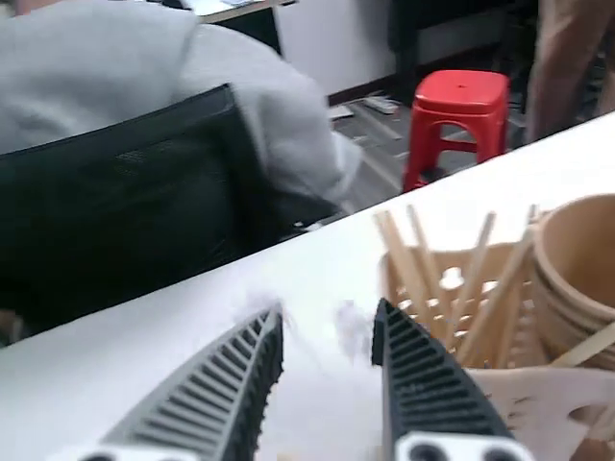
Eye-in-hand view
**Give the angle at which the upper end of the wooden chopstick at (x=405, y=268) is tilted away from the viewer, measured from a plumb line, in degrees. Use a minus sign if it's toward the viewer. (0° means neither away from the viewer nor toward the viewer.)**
22

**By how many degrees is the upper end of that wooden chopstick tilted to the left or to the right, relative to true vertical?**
Left by 19 degrees

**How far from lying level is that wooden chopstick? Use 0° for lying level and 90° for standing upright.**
62 degrees

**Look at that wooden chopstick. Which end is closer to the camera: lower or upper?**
Upper

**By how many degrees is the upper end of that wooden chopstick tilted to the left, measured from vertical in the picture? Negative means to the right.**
23

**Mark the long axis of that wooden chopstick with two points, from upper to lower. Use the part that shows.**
(x=381, y=211) and (x=431, y=329)

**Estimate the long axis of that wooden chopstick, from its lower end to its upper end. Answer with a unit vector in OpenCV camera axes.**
x=-0.42, y=-0.88, z=-0.23

